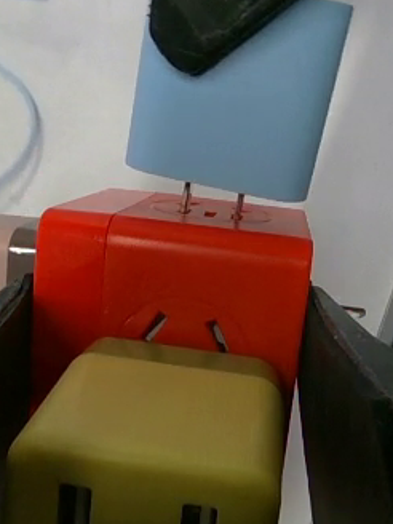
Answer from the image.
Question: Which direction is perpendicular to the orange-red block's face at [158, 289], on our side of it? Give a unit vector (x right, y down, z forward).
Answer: (-0.15, 0.08, -0.98)

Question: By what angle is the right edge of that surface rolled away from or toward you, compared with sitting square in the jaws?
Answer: 8 deg toward

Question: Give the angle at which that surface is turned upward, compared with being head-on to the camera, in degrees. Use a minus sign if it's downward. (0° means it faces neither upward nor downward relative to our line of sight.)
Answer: -7

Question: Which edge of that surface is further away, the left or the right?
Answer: left

